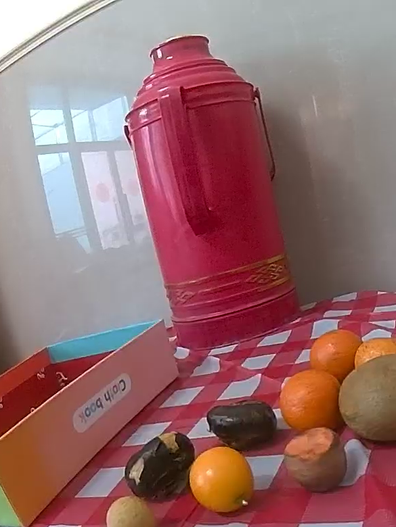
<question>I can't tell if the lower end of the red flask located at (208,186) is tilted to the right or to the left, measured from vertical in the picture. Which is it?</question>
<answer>To the right</answer>
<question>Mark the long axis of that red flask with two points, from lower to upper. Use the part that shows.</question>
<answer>(243,338) and (181,36)</answer>
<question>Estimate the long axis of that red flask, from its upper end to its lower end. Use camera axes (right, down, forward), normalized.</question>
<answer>[0.25, 0.96, 0.11]</answer>
